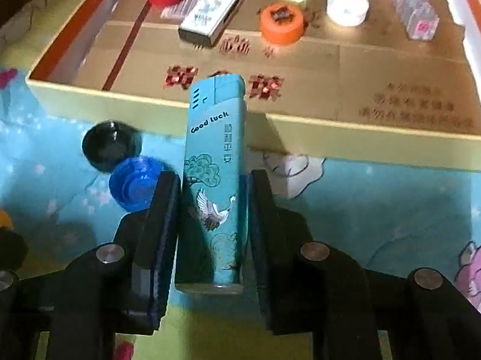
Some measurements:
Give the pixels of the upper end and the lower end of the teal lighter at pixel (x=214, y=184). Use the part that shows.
(x=219, y=73) and (x=208, y=294)
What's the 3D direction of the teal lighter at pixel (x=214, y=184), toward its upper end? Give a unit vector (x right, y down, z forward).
[0.01, -0.93, 0.38]
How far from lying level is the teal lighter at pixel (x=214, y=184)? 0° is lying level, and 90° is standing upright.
5 degrees
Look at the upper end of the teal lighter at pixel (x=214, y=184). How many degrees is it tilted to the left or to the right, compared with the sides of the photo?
3 degrees right
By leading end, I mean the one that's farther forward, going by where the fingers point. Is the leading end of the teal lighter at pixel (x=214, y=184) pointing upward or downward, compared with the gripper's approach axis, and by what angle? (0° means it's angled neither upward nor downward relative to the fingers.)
38 degrees up
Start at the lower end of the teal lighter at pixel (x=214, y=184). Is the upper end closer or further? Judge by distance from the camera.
Further
